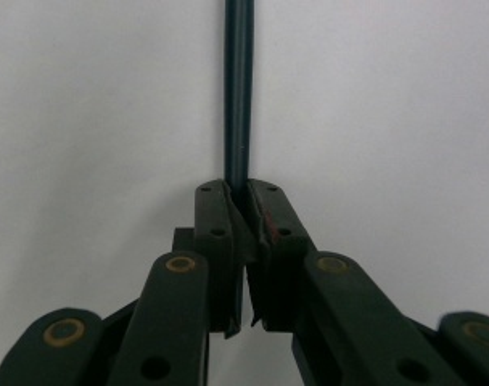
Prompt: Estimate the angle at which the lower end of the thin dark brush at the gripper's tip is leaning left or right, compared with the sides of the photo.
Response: Left by 1 deg.

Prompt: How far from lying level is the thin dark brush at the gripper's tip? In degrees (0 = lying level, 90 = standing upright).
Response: 2 deg.

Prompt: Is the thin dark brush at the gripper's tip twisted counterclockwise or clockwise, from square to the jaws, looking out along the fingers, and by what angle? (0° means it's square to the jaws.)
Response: 0 deg.

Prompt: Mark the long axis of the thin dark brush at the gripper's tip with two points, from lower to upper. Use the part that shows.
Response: (235, 195) and (240, 0)

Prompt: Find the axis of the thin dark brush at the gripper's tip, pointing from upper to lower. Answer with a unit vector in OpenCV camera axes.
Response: x=-0.03, y=0.98, z=0.20

